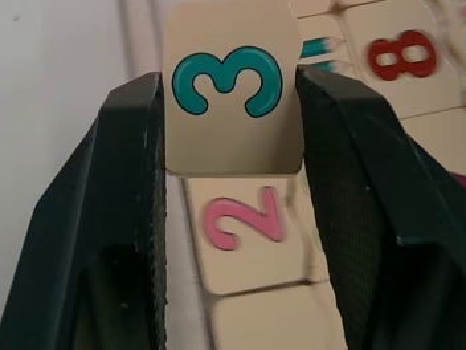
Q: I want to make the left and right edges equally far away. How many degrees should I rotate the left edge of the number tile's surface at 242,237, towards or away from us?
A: Turn it towards us by 1°.
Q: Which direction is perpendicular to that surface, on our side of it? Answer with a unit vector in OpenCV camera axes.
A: x=-0.03, y=-0.07, z=-1.00
